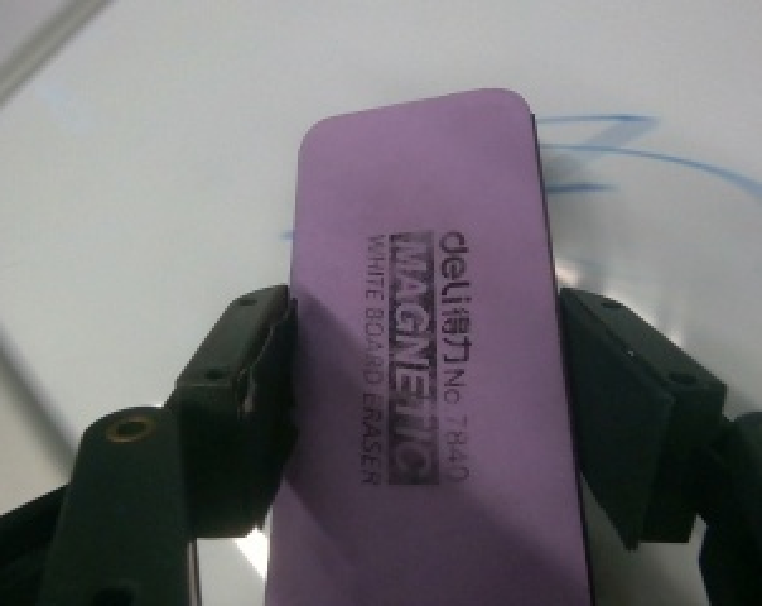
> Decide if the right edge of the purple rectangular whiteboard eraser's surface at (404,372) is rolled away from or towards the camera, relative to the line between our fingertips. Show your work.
Normal (right, down, forward): x=-0.24, y=-0.32, z=-0.92
Line between the fingertips: x=1.00, y=0.01, z=0.03
Result: towards the camera
